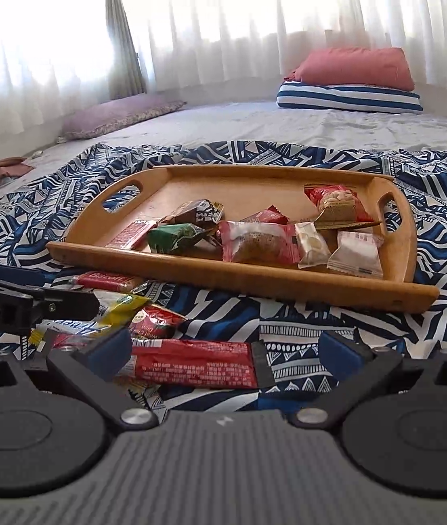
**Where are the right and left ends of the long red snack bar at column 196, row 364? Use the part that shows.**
column 274, row 364 and column 119, row 358

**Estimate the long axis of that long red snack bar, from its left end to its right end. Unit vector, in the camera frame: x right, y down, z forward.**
x=1.00, y=0.04, z=0.06

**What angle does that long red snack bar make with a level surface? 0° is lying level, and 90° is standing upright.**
11 degrees

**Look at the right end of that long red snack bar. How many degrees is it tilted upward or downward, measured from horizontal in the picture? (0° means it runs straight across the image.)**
2 degrees downward

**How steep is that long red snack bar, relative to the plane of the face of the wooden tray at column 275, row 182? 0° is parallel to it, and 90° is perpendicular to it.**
10 degrees

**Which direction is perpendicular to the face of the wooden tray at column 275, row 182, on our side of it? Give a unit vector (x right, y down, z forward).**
x=-0.11, y=-0.85, z=-0.52

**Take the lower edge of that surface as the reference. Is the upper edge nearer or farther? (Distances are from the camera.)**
farther

